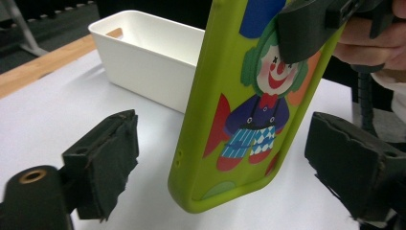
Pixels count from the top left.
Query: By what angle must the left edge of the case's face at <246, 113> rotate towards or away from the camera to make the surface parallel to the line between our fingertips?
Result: turn it 36 degrees away from the camera
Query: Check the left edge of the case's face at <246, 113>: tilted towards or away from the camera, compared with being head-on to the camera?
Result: towards
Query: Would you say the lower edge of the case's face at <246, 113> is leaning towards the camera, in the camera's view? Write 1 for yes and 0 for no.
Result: 0
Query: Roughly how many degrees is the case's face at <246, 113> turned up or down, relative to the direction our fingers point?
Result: 13 degrees down
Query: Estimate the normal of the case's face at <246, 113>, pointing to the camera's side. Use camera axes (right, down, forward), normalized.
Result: (0.58, 0.41, -0.70)
